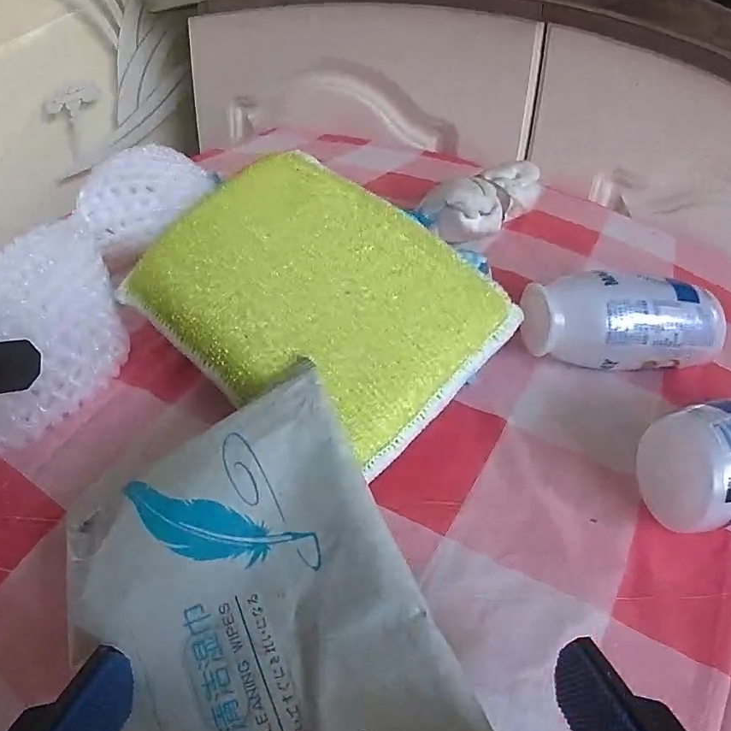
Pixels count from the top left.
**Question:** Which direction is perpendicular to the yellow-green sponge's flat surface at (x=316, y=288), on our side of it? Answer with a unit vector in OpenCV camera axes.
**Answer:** (0.02, -0.43, -0.90)

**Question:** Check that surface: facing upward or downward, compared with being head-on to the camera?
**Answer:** Upward.

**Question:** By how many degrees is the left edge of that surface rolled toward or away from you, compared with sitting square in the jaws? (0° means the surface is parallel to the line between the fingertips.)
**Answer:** Away from me by 1°.

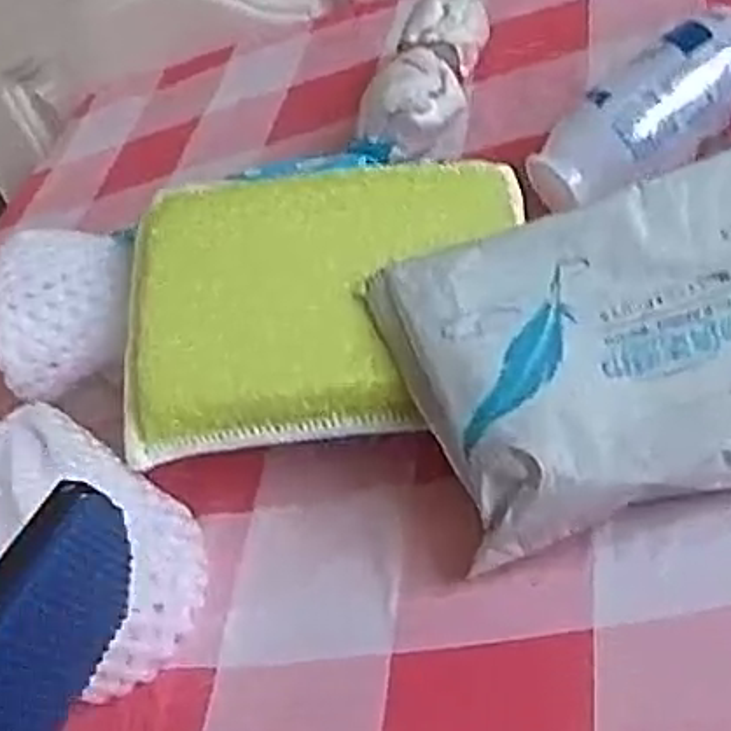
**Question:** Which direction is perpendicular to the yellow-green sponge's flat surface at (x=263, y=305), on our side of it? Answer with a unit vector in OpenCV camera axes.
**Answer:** (-0.25, -0.37, -0.89)

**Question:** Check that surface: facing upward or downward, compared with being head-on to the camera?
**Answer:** Upward.

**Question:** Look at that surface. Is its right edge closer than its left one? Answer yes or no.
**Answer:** Yes.

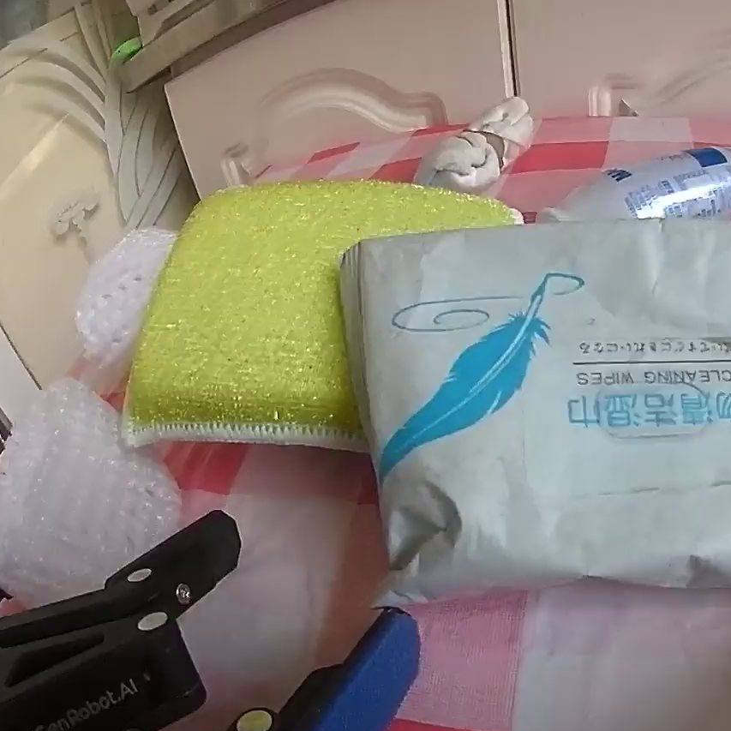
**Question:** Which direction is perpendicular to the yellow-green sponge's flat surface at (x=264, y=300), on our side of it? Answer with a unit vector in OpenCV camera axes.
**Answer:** (-0.29, -0.40, -0.87)

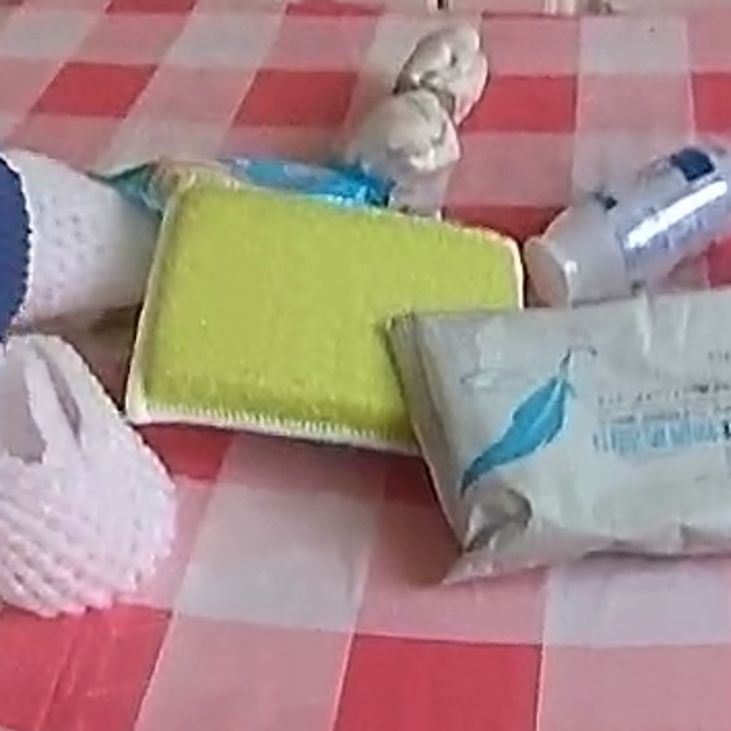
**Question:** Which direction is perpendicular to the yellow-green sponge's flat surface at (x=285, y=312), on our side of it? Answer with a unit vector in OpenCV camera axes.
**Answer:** (0.06, -0.39, -0.92)

